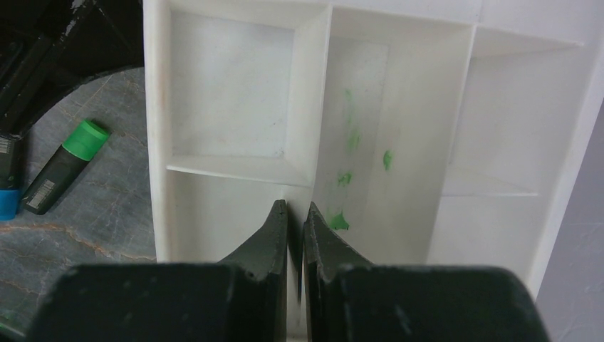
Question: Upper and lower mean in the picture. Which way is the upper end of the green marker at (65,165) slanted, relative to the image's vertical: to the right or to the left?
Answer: right

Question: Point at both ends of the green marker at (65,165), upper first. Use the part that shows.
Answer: (96,124) and (30,211)

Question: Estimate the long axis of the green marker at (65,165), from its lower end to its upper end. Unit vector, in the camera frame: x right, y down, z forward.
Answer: x=0.64, y=-0.77, z=-0.06

